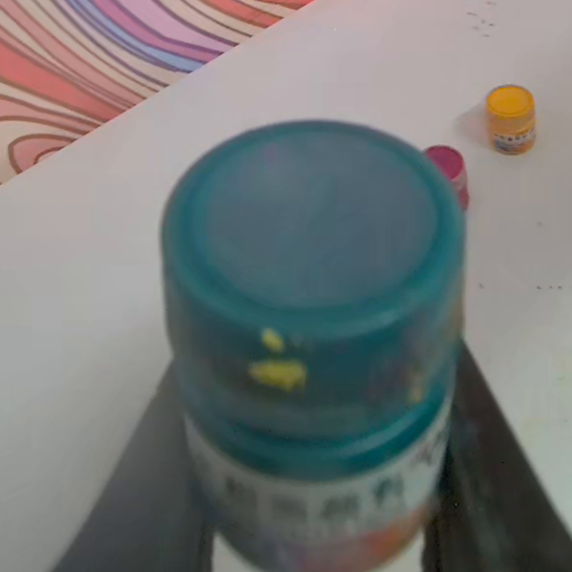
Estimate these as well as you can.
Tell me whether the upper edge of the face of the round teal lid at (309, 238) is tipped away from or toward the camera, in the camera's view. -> away
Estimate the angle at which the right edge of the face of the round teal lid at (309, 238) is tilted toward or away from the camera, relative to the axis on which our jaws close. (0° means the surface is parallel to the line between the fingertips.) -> 2° toward
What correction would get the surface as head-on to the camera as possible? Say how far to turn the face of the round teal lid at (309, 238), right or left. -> turn it 3° right
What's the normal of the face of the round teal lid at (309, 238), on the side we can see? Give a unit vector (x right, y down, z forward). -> x=-0.05, y=-0.69, z=-0.72
